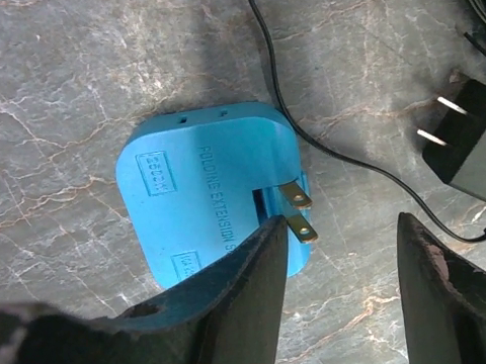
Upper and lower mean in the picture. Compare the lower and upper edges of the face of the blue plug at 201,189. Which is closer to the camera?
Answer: upper
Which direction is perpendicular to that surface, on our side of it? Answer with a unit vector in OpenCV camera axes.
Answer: [-0.02, 0.45, -0.89]
